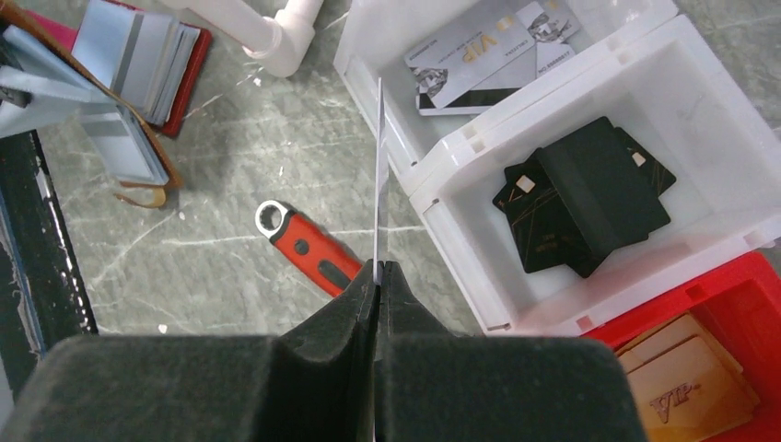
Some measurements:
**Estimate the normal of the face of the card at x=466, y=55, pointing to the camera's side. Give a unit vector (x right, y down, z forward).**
(-0.25, -0.06, -0.97)

